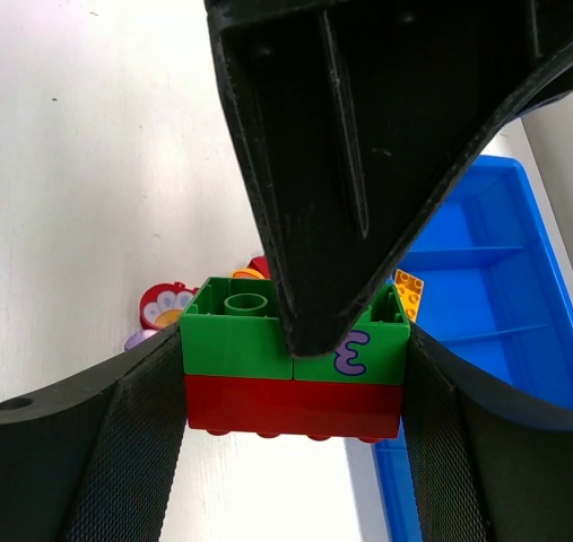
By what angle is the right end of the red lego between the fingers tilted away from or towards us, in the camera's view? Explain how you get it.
Ends: right (401, 415); left (182, 401)
Axis, left to right (right, down, forward): (1.00, 0.06, -0.08)
Result: 3° towards us
